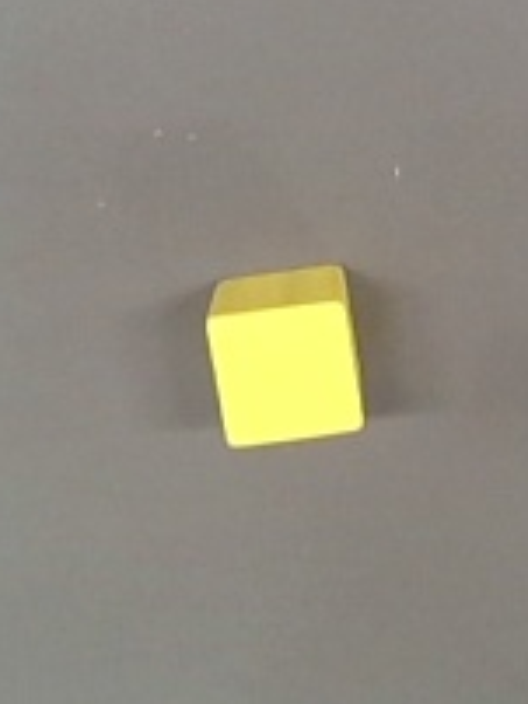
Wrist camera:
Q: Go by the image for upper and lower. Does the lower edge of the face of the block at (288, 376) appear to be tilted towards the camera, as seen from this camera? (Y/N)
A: N
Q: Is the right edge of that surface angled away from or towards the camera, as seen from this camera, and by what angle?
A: Towards the camera by 8 degrees.
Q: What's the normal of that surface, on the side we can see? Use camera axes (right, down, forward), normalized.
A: (-0.15, 0.32, -0.93)
